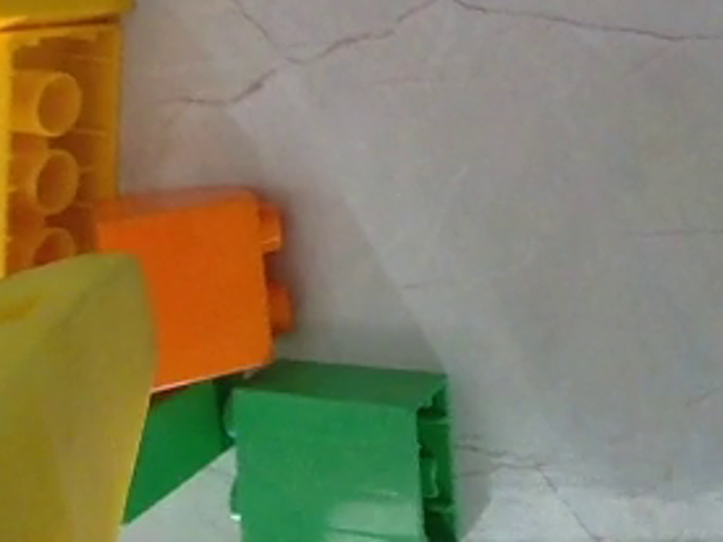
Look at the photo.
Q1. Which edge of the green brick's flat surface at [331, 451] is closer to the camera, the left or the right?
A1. Right.

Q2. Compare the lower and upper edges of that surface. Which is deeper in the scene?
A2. Lower.

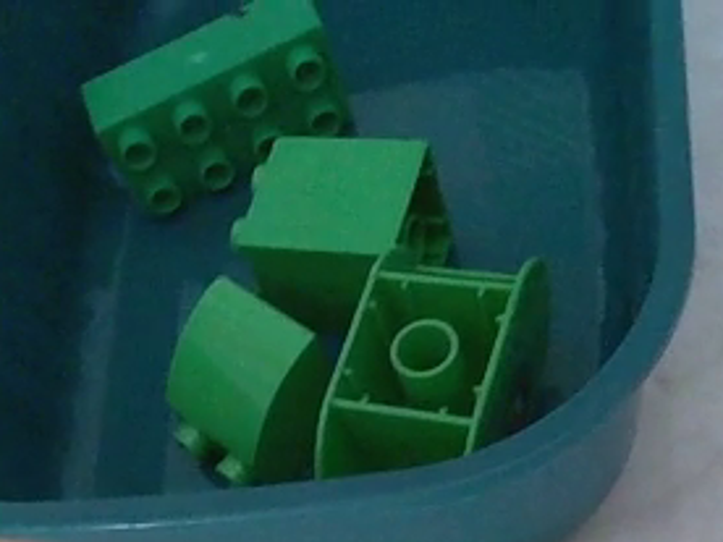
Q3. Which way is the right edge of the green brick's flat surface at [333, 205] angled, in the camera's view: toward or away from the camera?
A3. Toward.

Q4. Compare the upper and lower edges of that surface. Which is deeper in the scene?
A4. Upper.

